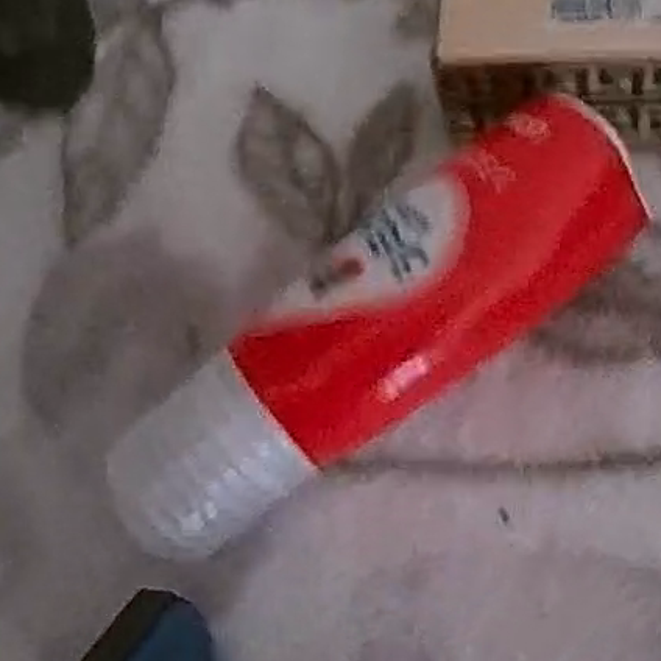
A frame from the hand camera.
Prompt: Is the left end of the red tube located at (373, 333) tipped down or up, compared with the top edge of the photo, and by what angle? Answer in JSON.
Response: {"direction": "down", "degrees": 38}

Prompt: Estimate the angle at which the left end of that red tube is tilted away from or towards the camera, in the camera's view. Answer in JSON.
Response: {"direction": "away", "degrees": 7}

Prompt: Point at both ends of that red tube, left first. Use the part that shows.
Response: (128, 530) and (624, 142)

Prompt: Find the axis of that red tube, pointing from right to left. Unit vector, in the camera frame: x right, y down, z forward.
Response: x=-0.78, y=0.61, z=0.14

